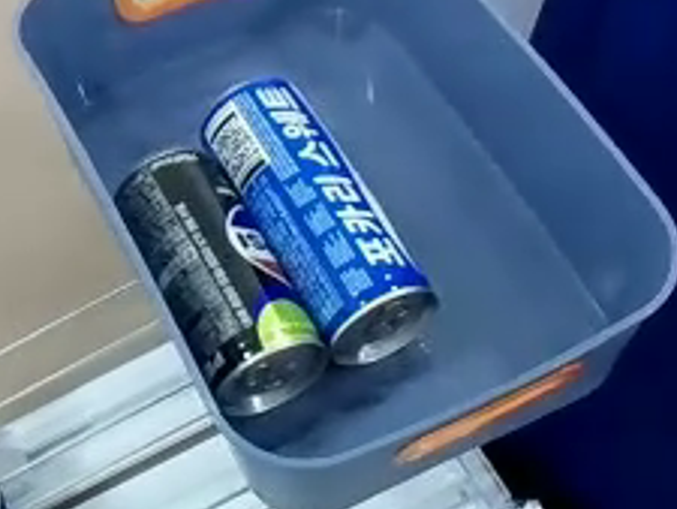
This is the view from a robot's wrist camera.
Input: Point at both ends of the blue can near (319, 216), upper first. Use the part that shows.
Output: (237, 86) and (398, 348)
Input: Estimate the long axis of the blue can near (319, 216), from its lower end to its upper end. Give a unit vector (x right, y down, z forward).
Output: [-0.44, -0.74, 0.51]
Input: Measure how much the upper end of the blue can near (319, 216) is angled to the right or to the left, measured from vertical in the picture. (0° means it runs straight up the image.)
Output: Left by 32 degrees.
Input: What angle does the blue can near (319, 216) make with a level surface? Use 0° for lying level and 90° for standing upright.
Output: 0 degrees.
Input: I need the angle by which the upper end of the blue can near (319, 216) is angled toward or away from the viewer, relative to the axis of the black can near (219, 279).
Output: Away by 2 degrees.
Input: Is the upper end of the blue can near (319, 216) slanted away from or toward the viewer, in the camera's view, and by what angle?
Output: Away by 33 degrees.
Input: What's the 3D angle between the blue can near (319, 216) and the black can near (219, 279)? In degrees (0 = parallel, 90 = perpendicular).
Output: 2 degrees.
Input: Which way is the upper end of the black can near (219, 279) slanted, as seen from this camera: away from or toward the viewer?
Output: Away.
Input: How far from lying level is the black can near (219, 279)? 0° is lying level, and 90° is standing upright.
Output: 1 degree.
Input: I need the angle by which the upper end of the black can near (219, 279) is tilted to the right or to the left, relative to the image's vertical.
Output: Left by 29 degrees.
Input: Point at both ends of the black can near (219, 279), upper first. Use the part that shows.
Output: (150, 159) and (286, 401)
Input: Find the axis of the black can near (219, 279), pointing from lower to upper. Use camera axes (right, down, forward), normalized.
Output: [-0.45, -0.75, 0.48]
